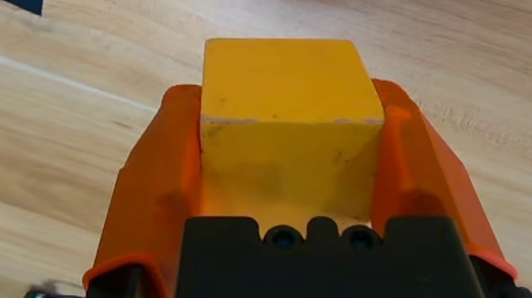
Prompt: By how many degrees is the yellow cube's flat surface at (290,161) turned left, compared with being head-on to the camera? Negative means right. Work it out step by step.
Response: Normal (right, down, forward): (0.03, 0.64, -0.77)
Result: -5

